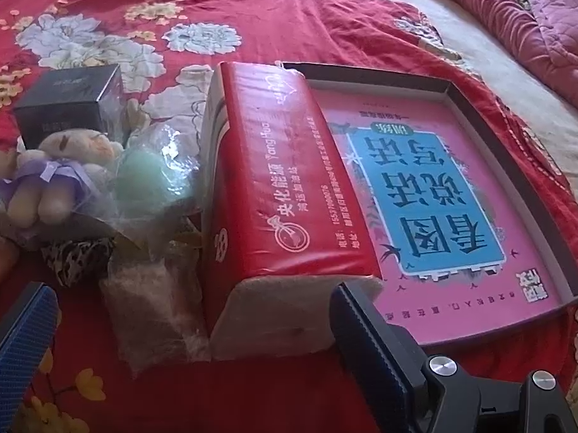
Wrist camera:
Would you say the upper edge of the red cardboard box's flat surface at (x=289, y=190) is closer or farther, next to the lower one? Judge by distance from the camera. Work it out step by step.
Normal (right, down, forward): x=0.27, y=-0.64, z=-0.72
Result: Farther
